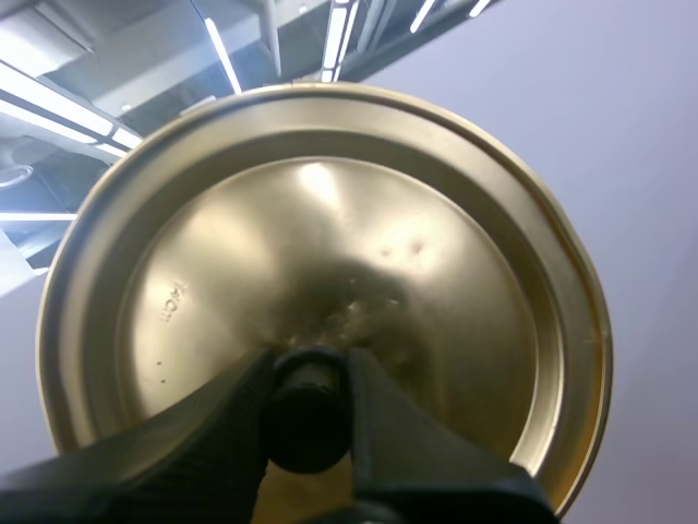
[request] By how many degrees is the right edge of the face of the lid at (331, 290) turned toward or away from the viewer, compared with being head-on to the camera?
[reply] 4 degrees toward.
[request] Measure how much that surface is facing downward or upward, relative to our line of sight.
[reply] 6 degrees down.
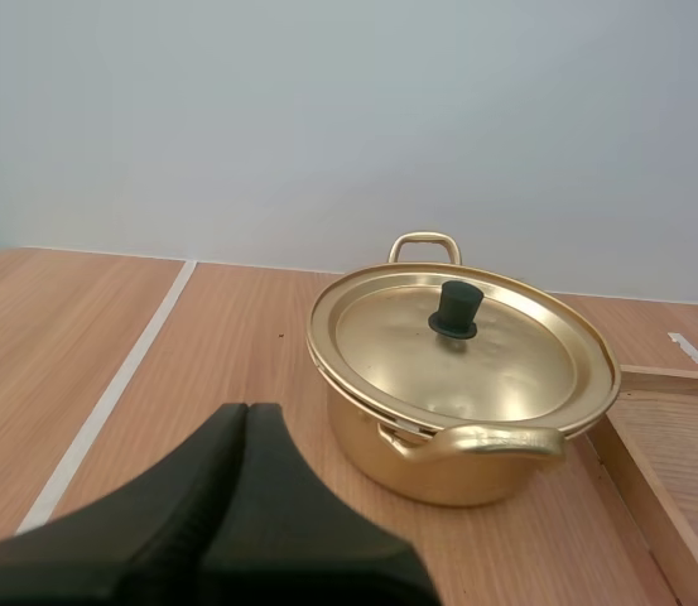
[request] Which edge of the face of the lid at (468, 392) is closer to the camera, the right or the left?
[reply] Left.
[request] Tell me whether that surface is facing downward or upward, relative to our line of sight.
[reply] Up.
